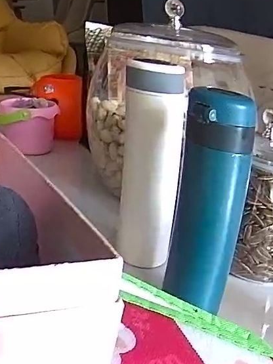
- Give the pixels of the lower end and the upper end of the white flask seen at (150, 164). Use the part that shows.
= (136, 268) and (156, 60)
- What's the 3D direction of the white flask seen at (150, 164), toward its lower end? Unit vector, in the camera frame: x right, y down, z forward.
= (-0.12, 0.94, 0.32)
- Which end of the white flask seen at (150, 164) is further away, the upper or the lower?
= Lower.
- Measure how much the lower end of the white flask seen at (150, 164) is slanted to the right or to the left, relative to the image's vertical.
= 5 deg left.
